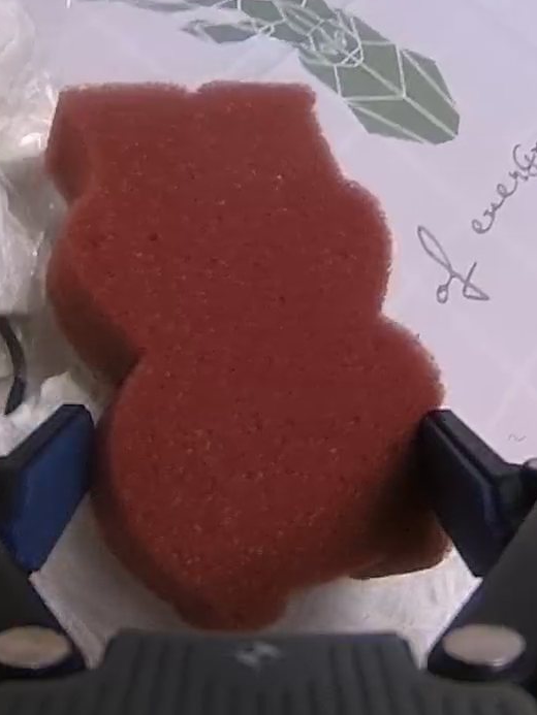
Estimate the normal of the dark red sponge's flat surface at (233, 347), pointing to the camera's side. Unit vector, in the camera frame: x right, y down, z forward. (0.30, -0.33, -0.89)
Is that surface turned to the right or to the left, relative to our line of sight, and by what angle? Right by 16°
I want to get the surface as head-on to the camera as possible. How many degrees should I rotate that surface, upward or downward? Turn it down by 21°
